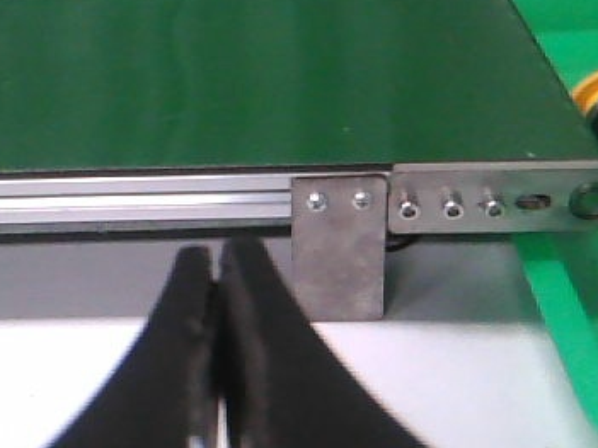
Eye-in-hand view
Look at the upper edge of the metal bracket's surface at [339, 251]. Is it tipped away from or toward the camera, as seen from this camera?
Toward
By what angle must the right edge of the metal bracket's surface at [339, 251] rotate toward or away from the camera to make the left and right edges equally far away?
Turn it toward the camera by 5 degrees
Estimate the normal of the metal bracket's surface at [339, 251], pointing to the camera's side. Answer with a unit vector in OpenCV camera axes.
[0.03, 0.65, -0.76]
